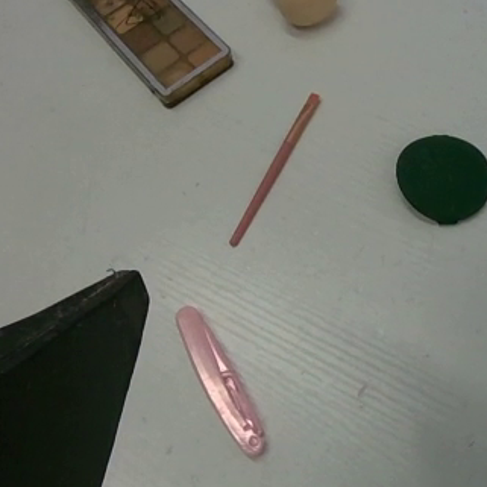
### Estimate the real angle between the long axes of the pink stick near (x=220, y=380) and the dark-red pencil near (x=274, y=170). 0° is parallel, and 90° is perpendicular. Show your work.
Ends: upper (x=181, y=308); lower (x=261, y=454)
Axis, lower to upper (right, down, forward): [-0.49, -0.79, 0.38]
Other ends: upper (x=317, y=94); lower (x=232, y=246)
Other axis, lower to upper: [0.46, -0.85, 0.24]
Result: 58 degrees

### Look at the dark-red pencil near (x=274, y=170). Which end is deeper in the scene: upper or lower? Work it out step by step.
Ends: upper (x=317, y=94); lower (x=232, y=246)
Axis, lower to upper (right, down, forward): [0.46, -0.85, 0.24]
Result: Upper

